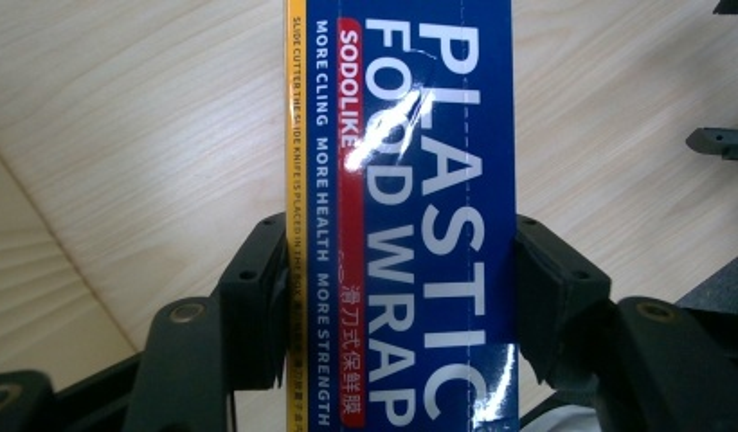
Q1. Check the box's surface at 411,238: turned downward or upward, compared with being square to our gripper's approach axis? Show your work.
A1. Normal (right, down, forward): x=0.12, y=-0.06, z=-0.99
Fingers: x=-0.03, y=-0.30, z=0.95
Result: Up

